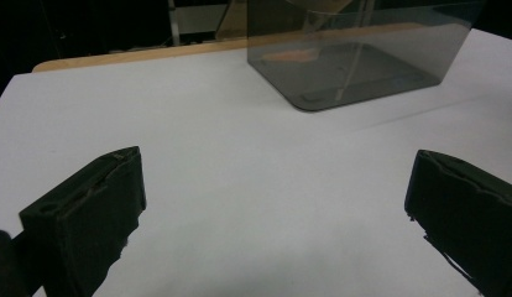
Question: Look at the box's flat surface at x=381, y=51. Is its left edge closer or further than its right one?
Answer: closer

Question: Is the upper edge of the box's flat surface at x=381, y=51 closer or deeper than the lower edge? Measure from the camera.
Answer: closer

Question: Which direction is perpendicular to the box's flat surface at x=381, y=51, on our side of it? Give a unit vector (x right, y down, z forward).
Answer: [0.40, 0.61, -0.68]

